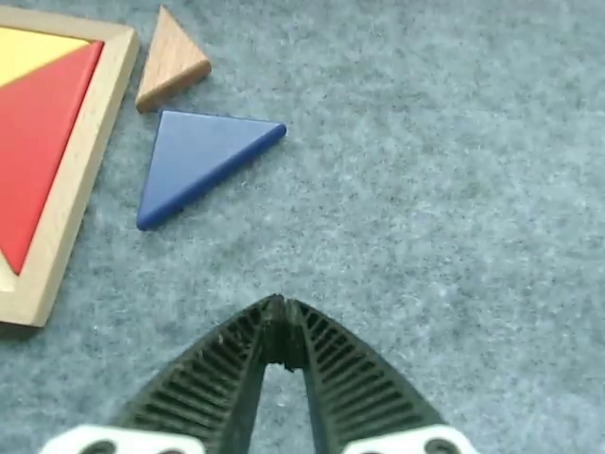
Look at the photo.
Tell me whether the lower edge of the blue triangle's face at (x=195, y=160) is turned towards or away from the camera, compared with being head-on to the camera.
Towards the camera.

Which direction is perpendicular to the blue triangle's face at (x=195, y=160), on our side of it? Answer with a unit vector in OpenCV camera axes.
x=0.02, y=-0.30, z=-0.95

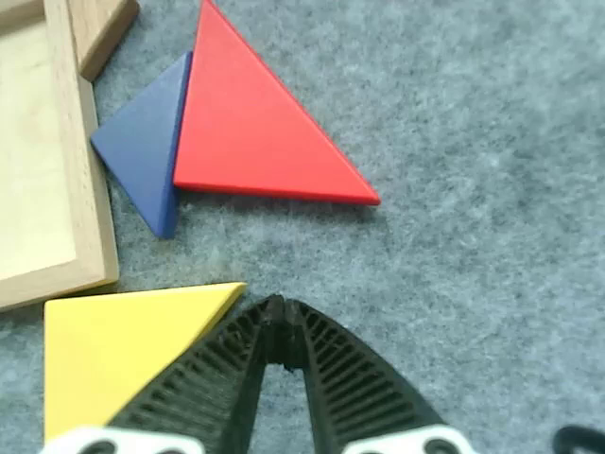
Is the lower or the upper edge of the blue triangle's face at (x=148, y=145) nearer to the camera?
The lower edge.

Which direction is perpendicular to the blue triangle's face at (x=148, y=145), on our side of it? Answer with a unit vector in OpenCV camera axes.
x=-0.25, y=-0.13, z=-0.96

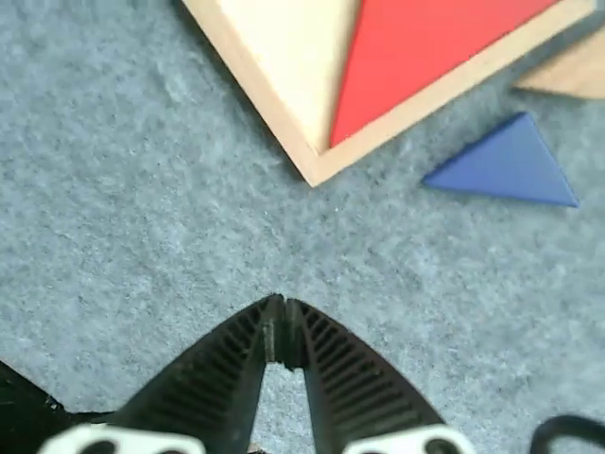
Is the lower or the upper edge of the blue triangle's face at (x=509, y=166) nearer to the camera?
The upper edge.

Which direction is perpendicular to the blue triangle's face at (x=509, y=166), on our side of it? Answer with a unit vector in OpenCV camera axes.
x=-0.02, y=0.33, z=-0.94

